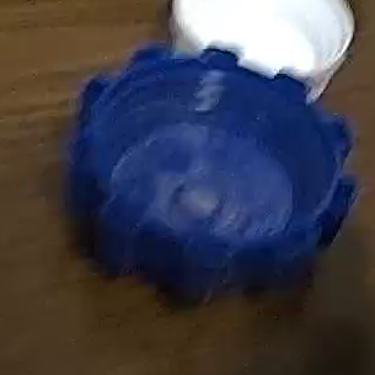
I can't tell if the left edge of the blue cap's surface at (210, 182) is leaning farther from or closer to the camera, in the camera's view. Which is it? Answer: Closer to the camera.
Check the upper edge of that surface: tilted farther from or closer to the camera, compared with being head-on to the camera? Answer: Farther from the camera.
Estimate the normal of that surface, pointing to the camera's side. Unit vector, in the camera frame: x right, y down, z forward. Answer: [0.17, -0.67, -0.72]
